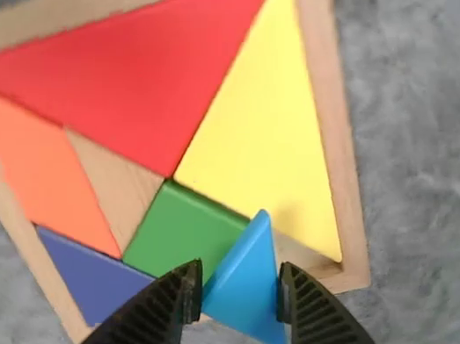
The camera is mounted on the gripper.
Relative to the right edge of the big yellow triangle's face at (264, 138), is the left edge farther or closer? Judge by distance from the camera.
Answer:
Closer
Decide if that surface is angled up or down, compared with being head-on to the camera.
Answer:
Down
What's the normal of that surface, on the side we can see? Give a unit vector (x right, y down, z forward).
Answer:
(0.09, 0.39, -0.92)
